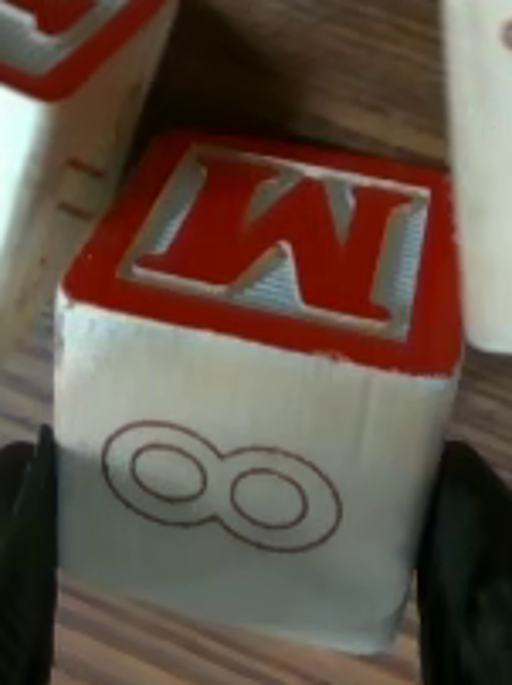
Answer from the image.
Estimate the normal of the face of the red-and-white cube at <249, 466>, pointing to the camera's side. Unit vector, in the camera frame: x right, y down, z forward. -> [-0.24, 0.55, -0.80]
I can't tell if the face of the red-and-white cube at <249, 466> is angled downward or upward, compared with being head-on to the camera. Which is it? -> downward
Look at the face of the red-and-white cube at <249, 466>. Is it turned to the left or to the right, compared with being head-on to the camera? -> to the left
